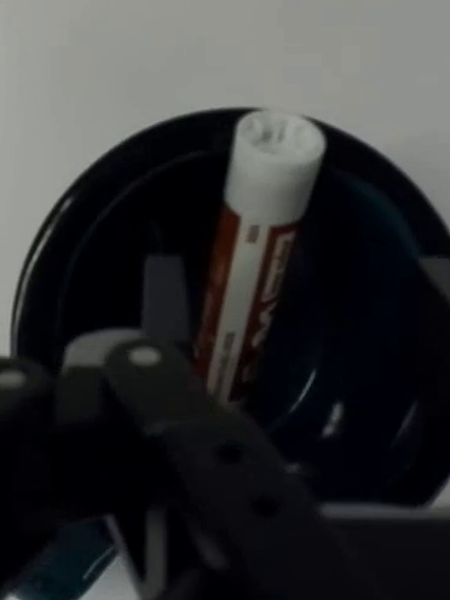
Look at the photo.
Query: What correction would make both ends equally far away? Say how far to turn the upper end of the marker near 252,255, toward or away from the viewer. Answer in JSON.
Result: {"turn": "away", "degrees": 42}
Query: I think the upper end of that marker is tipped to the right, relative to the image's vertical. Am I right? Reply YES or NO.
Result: YES
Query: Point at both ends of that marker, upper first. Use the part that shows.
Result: 291,114 and 213,397
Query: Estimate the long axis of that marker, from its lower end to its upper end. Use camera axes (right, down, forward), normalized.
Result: (0.18, -0.70, -0.70)
